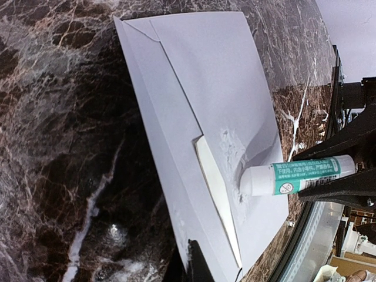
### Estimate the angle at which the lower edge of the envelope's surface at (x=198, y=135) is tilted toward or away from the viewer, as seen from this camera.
1 degree away.

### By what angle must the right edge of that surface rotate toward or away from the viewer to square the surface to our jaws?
Turn it 37 degrees toward the viewer.

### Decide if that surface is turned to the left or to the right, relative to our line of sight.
Right.

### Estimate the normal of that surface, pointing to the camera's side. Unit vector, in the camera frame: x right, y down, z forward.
[0.61, 0.03, -0.79]

